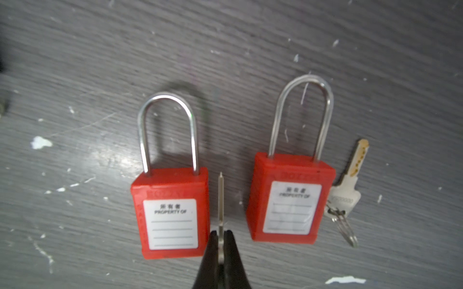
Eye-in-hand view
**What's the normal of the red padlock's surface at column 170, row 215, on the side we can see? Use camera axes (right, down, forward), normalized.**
[0.13, 0.27, -0.95]

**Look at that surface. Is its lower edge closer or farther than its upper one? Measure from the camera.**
farther

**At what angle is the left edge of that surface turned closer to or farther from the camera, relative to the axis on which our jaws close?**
3° closer to the camera

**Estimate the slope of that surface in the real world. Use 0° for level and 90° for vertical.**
2°

